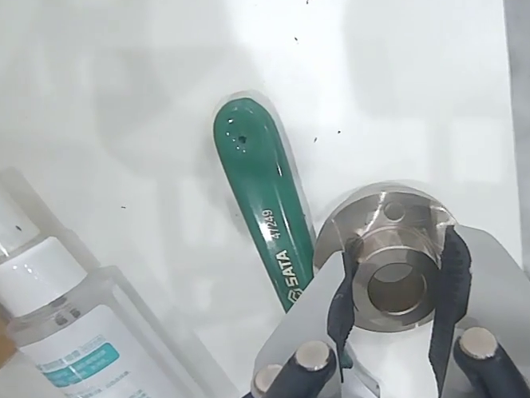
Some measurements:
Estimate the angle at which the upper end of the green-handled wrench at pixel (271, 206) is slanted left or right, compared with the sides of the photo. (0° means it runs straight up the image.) 18 degrees left.
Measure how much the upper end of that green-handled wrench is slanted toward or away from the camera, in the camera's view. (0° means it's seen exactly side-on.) 17 degrees toward.
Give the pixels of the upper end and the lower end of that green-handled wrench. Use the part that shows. (236, 98) and (302, 305)
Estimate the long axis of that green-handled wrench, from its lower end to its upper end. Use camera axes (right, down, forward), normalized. x=-0.27, y=-0.93, z=-0.25
